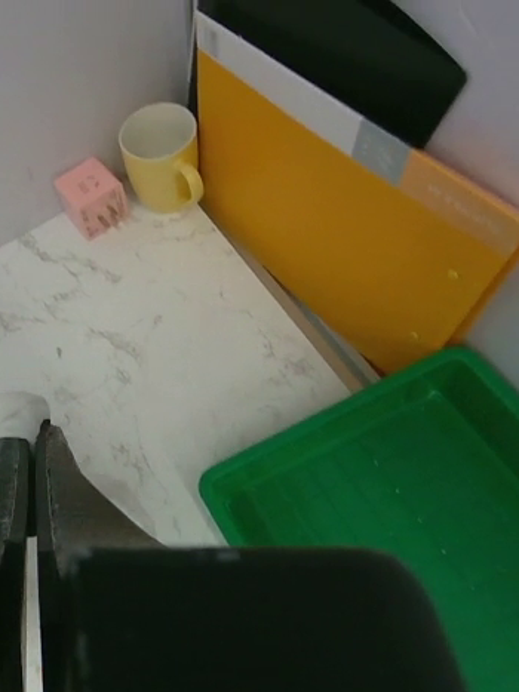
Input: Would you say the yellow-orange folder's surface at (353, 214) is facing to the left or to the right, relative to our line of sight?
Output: to the left
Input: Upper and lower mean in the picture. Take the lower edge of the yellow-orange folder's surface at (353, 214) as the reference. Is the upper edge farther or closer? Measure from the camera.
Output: closer
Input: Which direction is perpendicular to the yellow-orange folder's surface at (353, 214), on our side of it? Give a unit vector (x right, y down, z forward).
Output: x=-0.76, y=0.52, z=-0.39
